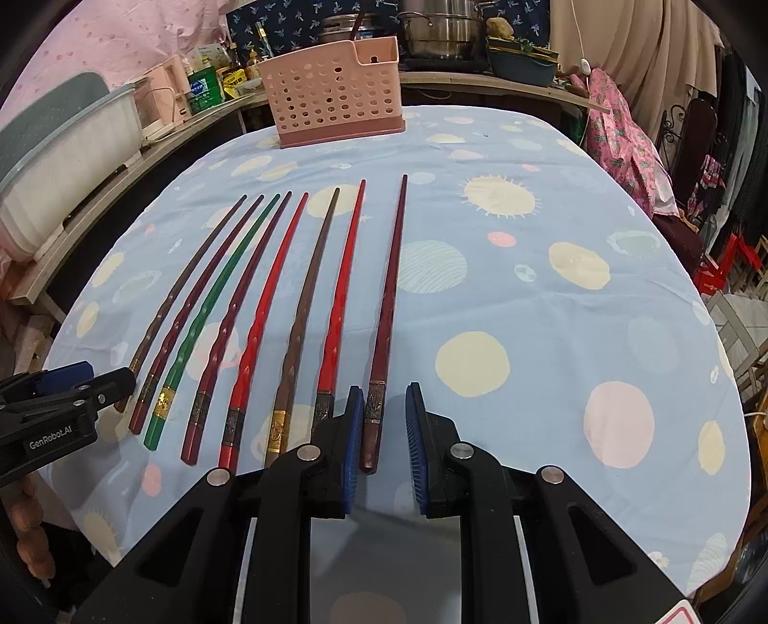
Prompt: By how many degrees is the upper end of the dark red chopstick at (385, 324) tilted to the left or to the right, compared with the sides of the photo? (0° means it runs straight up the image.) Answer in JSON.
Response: {"direction": "right", "degrees": 8}

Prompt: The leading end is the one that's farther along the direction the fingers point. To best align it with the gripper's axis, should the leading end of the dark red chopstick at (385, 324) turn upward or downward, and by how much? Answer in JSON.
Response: {"turn": "down", "degrees": 40}

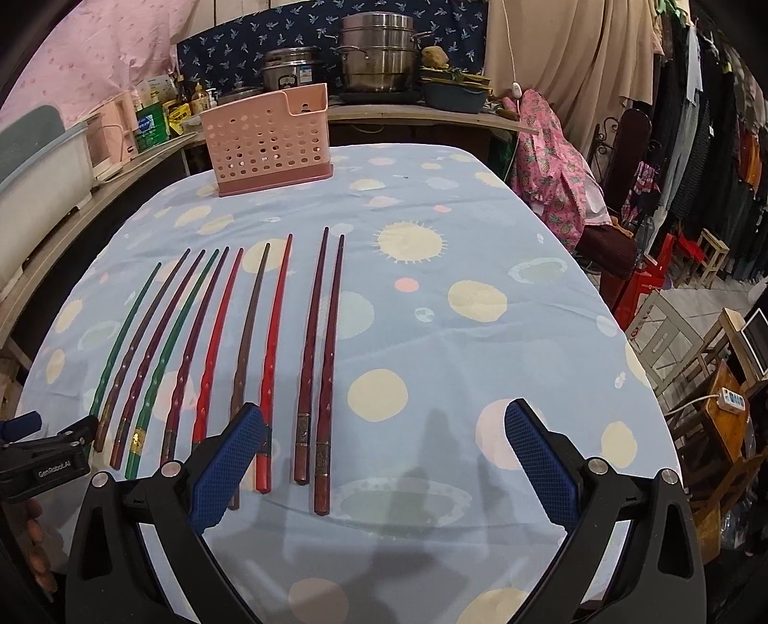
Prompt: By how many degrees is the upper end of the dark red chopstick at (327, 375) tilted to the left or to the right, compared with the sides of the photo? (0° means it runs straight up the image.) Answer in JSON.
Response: {"direction": "right", "degrees": 4}

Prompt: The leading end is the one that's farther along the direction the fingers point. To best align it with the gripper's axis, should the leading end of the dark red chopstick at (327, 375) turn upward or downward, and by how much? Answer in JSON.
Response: {"turn": "down", "degrees": 34}

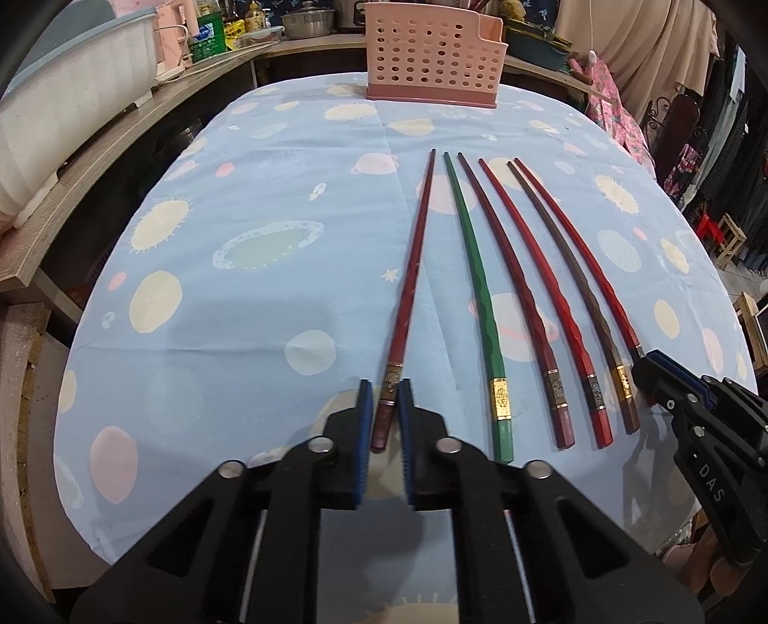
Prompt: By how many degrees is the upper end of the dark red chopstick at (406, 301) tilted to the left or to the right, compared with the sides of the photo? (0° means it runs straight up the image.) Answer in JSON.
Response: {"direction": "right", "degrees": 11}

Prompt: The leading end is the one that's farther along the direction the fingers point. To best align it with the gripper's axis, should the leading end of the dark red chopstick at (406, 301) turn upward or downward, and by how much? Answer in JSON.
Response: {"turn": "down", "degrees": 44}

